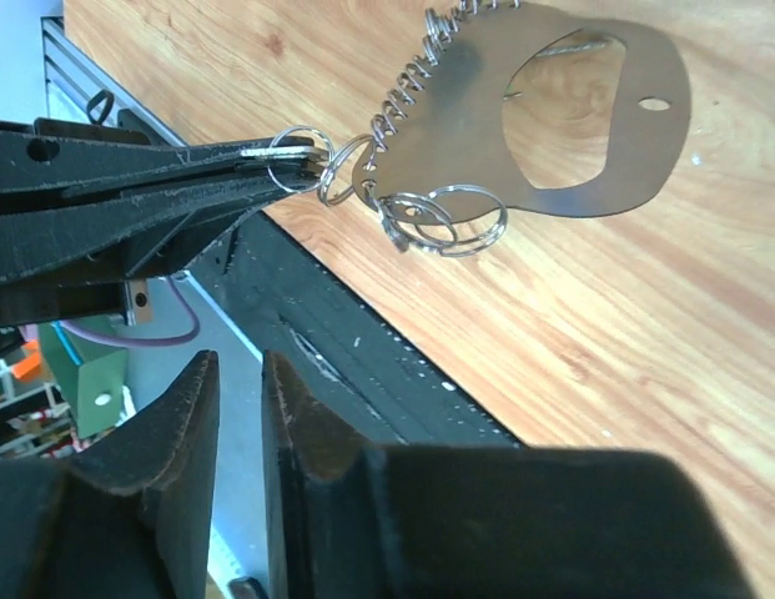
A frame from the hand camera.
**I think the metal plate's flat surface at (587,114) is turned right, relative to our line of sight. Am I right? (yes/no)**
no

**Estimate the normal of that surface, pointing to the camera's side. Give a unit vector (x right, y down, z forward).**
[-0.62, 0.32, -0.72]

